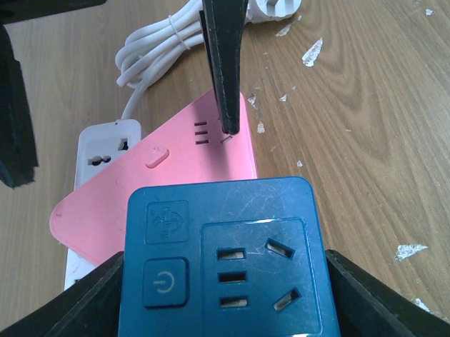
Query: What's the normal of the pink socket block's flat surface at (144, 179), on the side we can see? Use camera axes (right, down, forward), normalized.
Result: (-0.06, -0.44, -0.90)
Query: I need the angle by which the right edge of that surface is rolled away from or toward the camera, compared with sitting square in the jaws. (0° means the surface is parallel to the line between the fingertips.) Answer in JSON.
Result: {"direction": "toward", "degrees": 2}
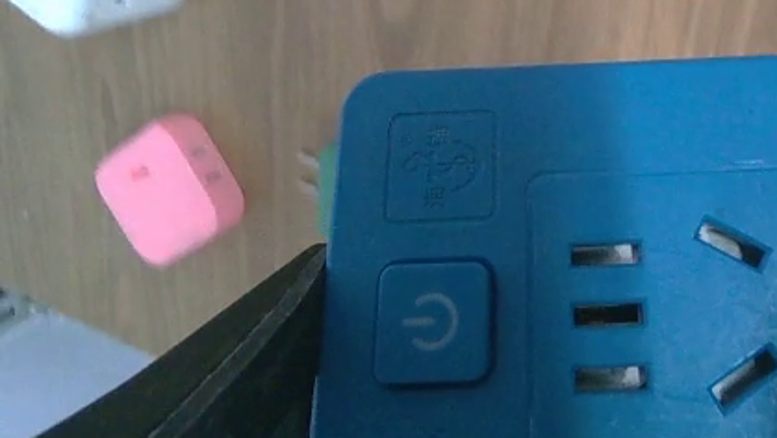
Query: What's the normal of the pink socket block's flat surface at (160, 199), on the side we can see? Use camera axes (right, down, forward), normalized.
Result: (-0.56, 0.42, -0.72)
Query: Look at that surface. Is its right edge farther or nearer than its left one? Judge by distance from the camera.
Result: nearer
